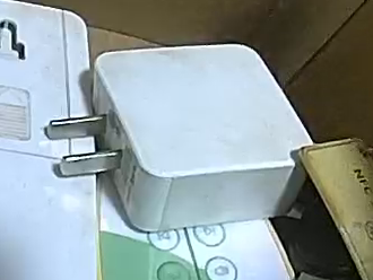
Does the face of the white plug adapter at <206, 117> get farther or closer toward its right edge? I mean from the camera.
Farther
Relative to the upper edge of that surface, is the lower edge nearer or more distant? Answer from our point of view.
Nearer
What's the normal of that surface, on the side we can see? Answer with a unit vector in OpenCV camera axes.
x=0.26, y=-0.71, z=-0.66
